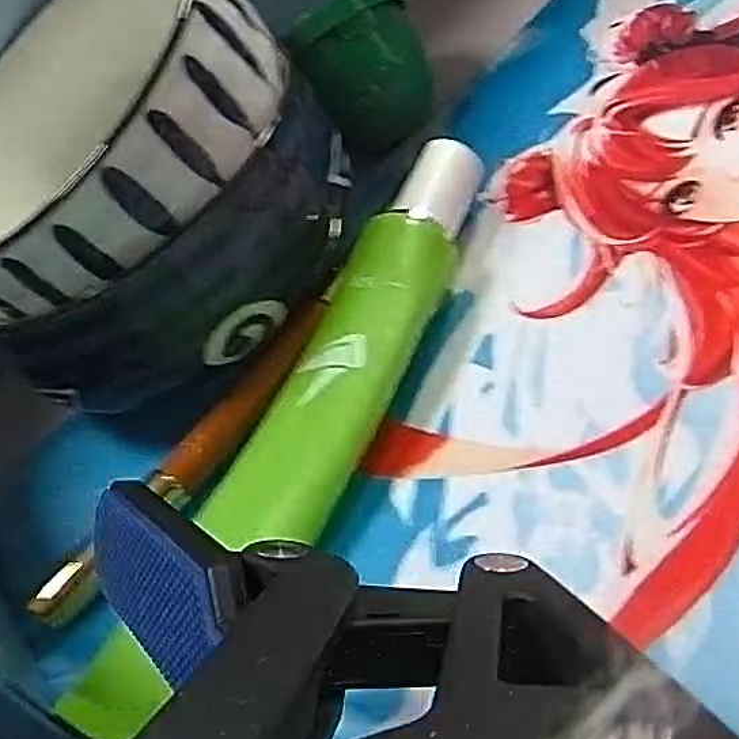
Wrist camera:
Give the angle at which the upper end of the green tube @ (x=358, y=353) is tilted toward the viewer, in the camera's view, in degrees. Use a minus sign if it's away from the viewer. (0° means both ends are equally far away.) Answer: -23
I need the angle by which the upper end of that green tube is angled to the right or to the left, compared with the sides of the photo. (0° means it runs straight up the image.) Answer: 27 degrees right
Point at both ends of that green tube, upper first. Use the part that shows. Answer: (x=455, y=141) and (x=244, y=558)
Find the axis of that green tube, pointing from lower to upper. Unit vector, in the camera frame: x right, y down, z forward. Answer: [0.43, -0.83, 0.36]
